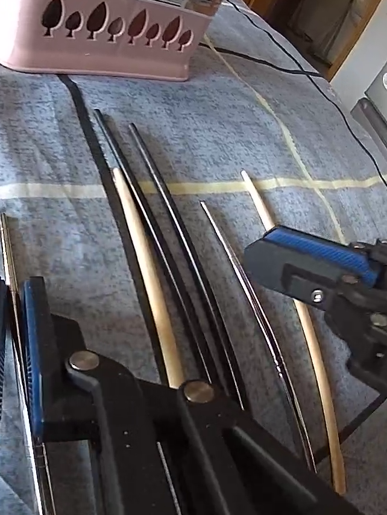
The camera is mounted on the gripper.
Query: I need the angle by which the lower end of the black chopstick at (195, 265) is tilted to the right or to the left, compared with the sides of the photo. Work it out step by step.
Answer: Ends: lower (243, 411); upper (129, 123)
Result: to the right by 22°
